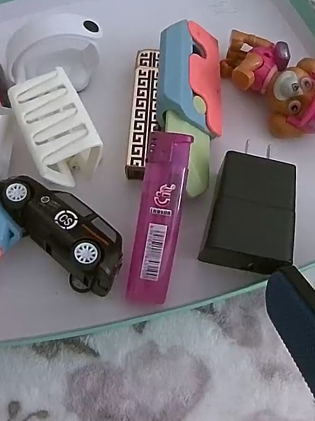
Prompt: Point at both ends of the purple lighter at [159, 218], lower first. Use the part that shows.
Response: [144, 305] and [172, 132]

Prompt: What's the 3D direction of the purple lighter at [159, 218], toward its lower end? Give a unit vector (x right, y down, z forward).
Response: x=-0.15, y=0.98, z=0.08

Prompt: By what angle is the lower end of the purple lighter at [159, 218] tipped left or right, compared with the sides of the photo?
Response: Left by 9°.

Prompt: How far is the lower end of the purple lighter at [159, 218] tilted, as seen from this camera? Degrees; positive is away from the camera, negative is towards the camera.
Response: 6

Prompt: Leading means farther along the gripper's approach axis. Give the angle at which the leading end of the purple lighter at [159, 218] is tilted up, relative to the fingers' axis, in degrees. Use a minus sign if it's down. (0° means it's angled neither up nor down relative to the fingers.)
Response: 73

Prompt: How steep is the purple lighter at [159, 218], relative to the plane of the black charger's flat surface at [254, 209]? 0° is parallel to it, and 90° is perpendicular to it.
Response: 26°.

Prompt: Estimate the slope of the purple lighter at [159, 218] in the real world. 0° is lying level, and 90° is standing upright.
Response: 23°.

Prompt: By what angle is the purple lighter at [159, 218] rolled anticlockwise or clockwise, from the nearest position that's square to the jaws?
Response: Clockwise by 9°.

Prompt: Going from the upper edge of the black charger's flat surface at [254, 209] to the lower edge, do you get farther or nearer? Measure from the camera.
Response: Nearer.

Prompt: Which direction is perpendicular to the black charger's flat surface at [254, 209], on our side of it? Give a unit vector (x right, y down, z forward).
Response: x=0.03, y=-0.36, z=-0.93

